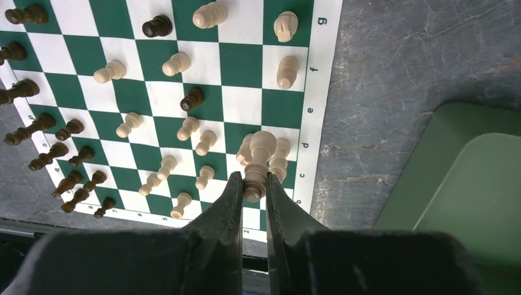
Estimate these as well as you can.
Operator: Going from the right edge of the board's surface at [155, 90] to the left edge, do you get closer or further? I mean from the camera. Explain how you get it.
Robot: Normal (right, down, forward): [-0.16, 0.53, -0.84]
Result: further
